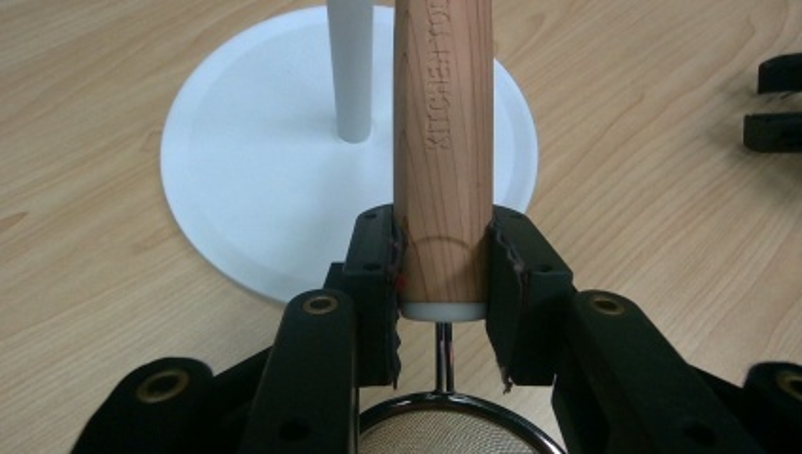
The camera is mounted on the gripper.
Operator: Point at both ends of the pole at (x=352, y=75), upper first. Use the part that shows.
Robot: (x=350, y=0) and (x=354, y=142)
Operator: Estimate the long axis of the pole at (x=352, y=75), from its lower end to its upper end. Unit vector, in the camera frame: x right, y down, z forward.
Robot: (0.08, -0.46, -0.88)
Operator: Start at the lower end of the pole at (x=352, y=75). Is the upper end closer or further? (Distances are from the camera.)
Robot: Closer.
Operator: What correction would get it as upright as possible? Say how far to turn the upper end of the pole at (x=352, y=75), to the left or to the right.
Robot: Turn it left by 1°.
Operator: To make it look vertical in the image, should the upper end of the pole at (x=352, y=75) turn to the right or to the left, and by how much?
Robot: Turn it right by 1°.
